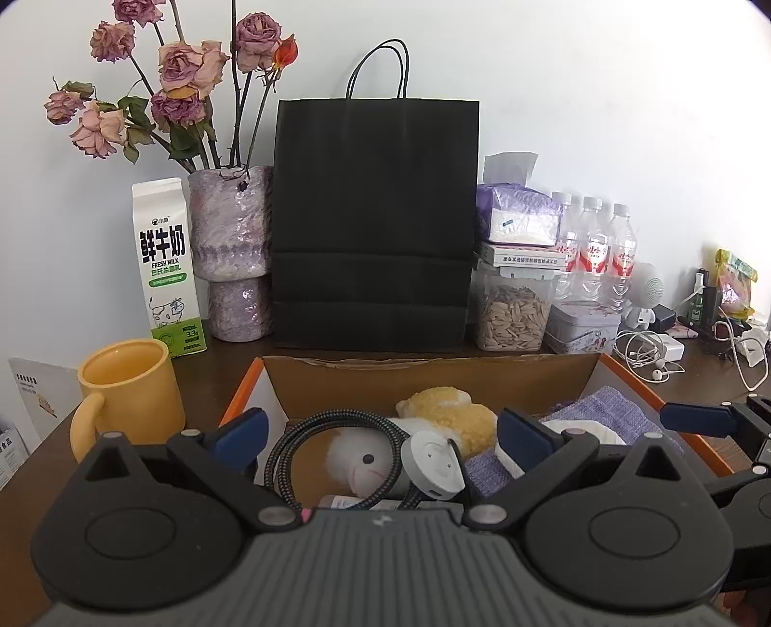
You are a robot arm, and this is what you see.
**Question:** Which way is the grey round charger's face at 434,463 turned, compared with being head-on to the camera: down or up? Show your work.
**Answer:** Normal (right, down, forward): x=0.57, y=-0.73, z=-0.38
Result: Up.

